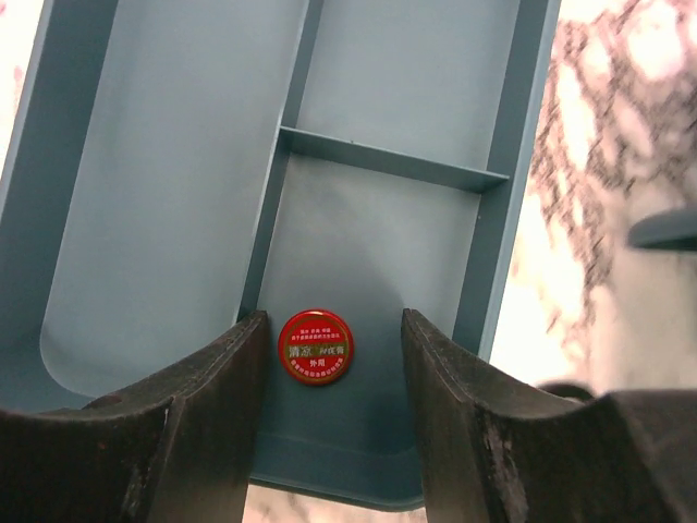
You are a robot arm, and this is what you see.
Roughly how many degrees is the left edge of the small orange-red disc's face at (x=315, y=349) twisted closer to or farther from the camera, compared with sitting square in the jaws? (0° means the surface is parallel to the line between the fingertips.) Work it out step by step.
Normal (right, down, forward): x=0.03, y=-0.07, z=-1.00
Line between the fingertips: x=1.00, y=-0.01, z=-0.01
Result: Closer by 2°

